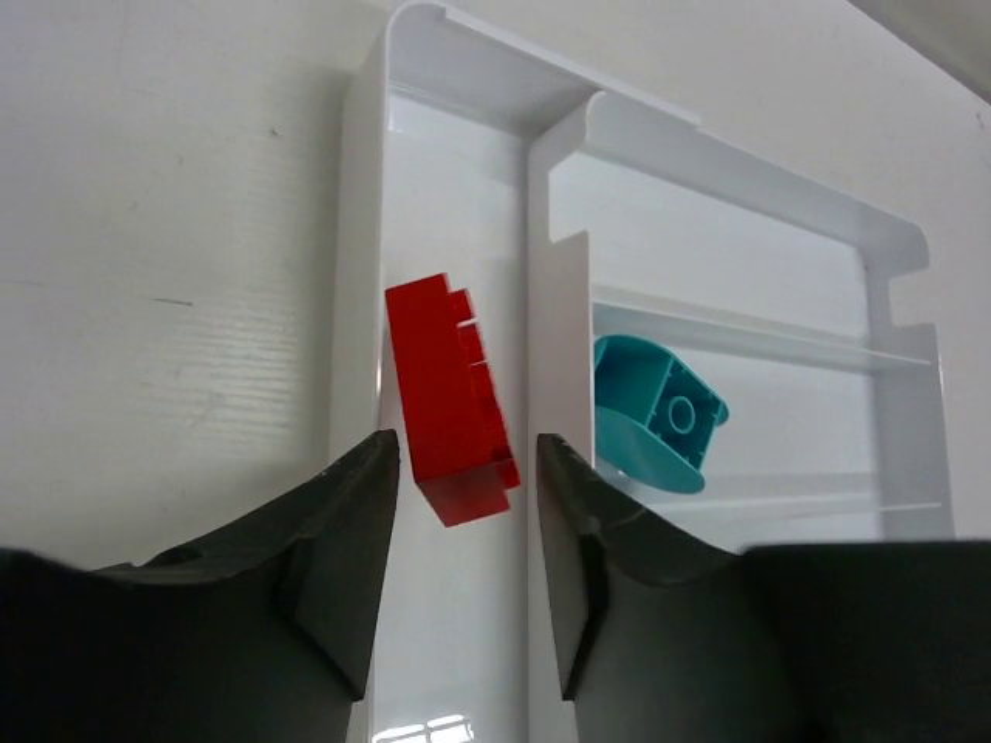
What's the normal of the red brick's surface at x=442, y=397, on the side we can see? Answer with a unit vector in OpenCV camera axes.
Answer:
(-0.27, -0.47, -0.84)
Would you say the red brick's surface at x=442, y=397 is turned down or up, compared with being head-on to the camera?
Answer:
Up.
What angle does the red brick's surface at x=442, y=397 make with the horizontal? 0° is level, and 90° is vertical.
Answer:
50°.
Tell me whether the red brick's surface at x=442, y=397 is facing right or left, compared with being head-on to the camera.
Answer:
Left.
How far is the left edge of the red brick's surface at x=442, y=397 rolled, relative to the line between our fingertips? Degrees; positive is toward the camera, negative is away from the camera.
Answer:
-15
